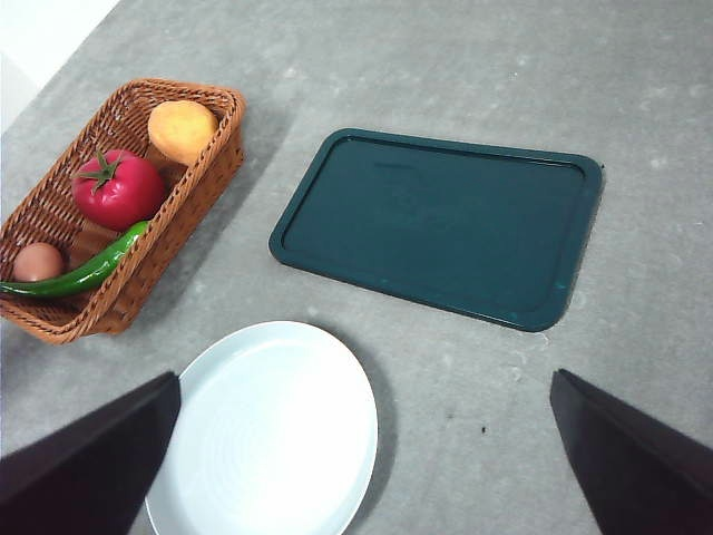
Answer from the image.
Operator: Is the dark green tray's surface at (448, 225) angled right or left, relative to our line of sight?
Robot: Left
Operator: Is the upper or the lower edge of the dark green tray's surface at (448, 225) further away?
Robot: Upper
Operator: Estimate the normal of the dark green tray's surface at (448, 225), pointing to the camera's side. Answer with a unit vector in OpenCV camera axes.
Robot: x=-0.31, y=-0.49, z=-0.81
